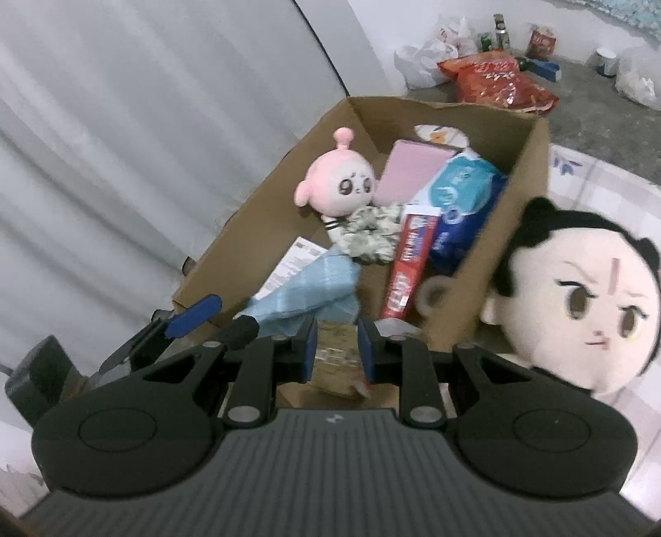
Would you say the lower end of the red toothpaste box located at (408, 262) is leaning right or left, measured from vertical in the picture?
left
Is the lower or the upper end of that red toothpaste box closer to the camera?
the lower end
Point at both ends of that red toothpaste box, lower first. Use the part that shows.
(390, 320) and (425, 204)
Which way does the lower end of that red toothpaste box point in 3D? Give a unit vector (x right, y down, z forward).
x=-0.33, y=0.93, z=-0.13
